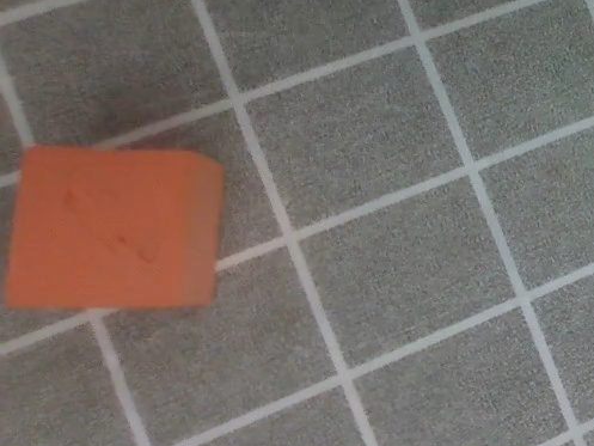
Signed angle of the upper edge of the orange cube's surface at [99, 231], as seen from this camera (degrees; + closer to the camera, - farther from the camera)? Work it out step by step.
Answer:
Normal (right, down, forward): [-0.14, -0.03, -0.99]
Result: -2
